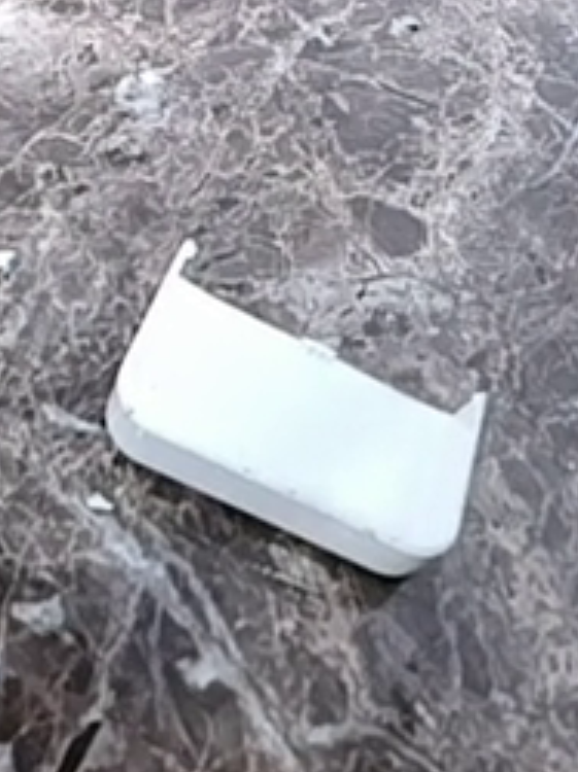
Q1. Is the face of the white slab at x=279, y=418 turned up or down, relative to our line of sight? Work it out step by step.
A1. Normal (right, down, forward): [0.49, -0.65, -0.58]
Result: up

